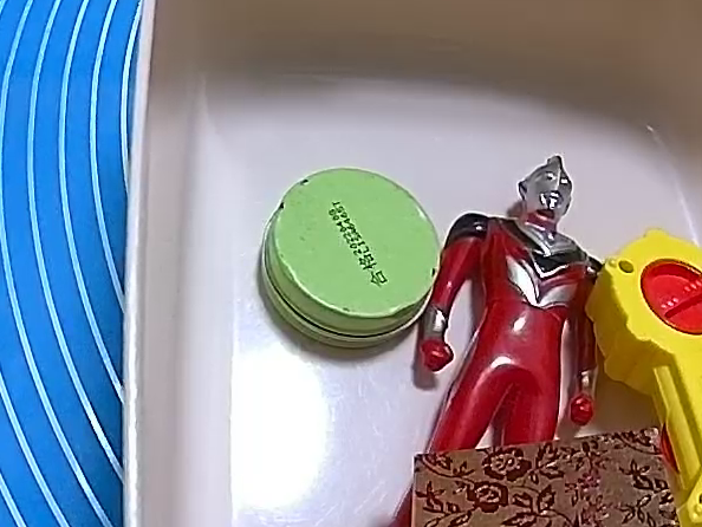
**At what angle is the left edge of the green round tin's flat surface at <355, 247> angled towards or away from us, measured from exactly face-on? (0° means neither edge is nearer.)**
15 deg towards.

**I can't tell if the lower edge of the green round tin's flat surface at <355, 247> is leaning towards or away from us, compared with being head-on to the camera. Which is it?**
Towards.

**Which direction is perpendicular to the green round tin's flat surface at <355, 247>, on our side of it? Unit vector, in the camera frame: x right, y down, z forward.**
(0.23, -0.46, -0.86)

